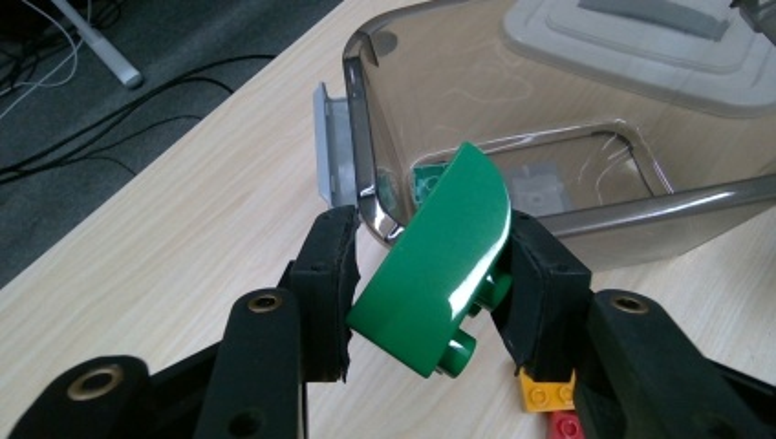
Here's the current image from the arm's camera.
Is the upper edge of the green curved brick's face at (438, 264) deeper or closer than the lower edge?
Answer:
Deeper.
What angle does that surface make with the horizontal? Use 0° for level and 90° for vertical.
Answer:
13 deg.
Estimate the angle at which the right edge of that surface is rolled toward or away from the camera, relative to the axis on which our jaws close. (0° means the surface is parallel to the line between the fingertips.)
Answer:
Away from the camera by 1 deg.
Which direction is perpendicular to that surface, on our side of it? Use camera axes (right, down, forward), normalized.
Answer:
(0.02, -0.35, -0.94)
